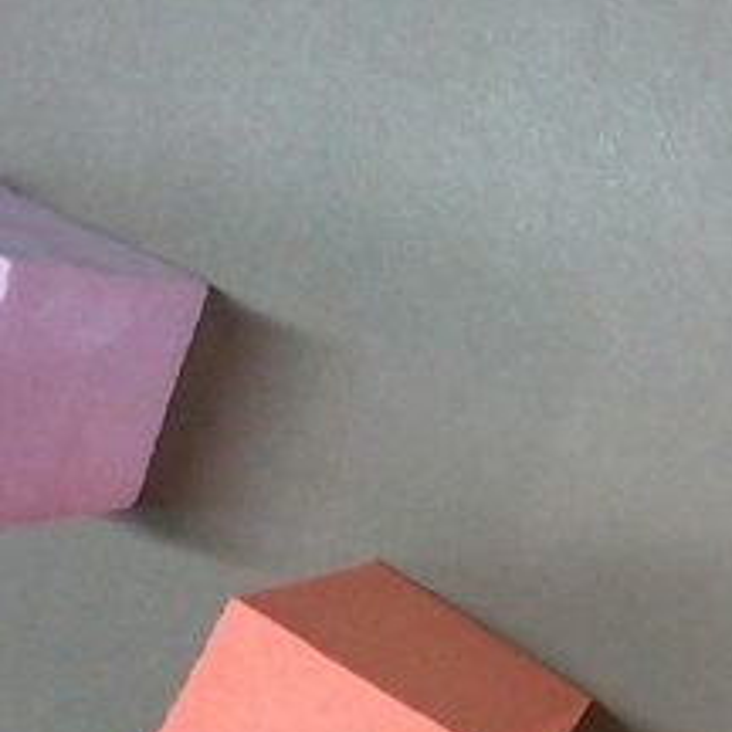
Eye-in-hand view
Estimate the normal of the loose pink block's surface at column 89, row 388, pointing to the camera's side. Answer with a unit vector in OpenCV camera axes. [0.82, 0.40, -0.41]
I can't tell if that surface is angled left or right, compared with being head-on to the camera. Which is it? Right
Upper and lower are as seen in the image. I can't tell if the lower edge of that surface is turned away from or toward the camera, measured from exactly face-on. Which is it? Away
